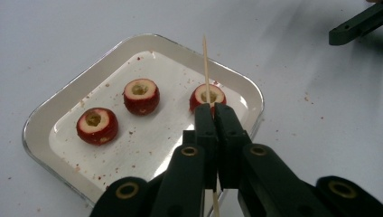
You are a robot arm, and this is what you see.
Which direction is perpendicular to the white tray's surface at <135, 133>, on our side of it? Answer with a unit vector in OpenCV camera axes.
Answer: (0.06, -0.53, -0.85)
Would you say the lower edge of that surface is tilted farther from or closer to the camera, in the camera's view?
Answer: closer
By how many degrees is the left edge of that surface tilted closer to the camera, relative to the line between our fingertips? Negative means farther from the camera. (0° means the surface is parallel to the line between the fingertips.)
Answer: 3
